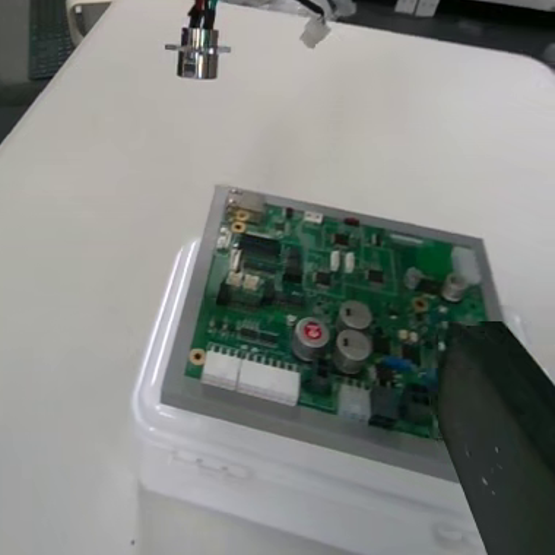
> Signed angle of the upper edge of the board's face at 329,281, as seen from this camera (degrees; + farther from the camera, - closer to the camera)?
39
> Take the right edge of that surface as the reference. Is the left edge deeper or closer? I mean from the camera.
Closer.
